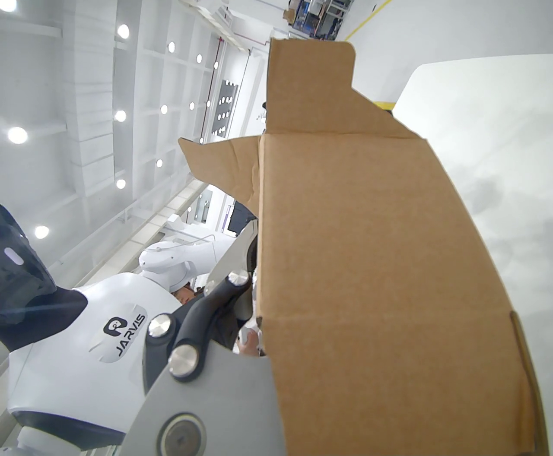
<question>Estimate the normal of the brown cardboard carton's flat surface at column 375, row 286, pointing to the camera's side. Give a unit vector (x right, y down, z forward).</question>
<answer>(0.07, -0.47, -0.88)</answer>
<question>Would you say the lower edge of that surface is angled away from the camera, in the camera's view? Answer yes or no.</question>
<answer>no</answer>
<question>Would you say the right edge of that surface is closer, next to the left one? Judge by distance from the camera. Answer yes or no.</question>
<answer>no</answer>
